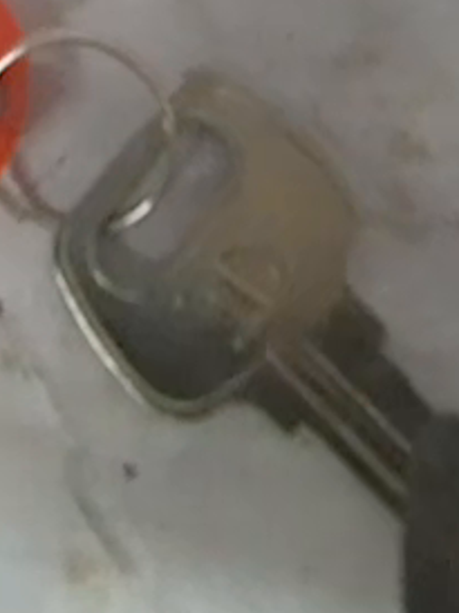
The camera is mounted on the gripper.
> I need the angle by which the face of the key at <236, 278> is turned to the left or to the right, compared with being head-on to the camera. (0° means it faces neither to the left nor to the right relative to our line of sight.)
5° left
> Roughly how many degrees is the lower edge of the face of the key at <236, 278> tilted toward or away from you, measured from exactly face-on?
11° away
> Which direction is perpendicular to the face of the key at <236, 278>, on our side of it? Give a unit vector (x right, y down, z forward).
x=-0.10, y=0.21, z=-0.97
